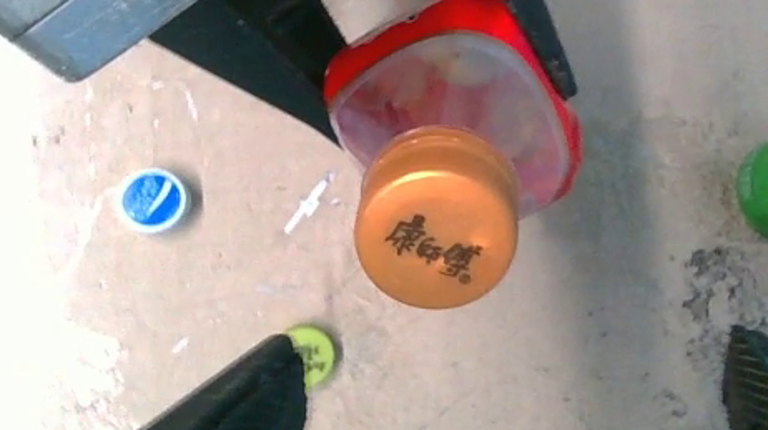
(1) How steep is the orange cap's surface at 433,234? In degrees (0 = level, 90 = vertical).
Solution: 34 degrees.
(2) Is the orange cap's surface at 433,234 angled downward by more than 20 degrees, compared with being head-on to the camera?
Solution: Yes.
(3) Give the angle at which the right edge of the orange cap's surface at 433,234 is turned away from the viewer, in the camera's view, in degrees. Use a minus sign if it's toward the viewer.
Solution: -3
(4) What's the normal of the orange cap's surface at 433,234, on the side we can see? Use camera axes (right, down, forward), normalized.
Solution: (-0.11, 0.44, -0.89)
